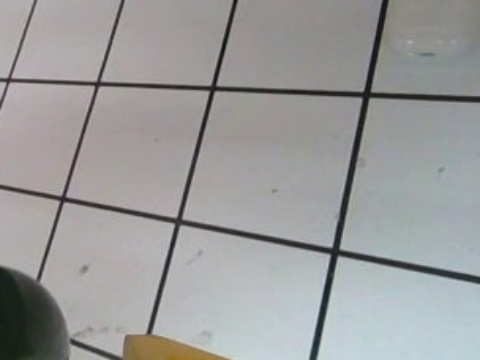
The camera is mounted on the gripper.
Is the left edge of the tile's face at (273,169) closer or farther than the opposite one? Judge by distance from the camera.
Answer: farther
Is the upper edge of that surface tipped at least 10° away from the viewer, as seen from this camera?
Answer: yes
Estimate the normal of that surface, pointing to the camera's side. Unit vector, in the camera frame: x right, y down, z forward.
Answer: [-0.31, -0.31, -0.90]
